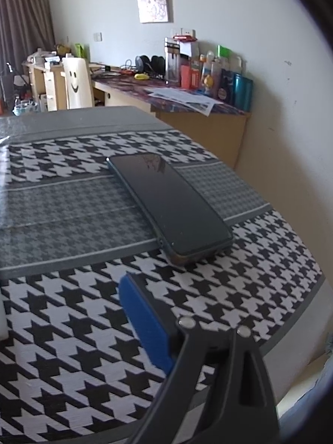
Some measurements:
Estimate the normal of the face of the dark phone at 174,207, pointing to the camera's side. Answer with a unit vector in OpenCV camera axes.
[0.27, -0.74, -0.62]
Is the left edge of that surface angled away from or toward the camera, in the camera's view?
toward
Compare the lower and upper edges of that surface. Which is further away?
upper
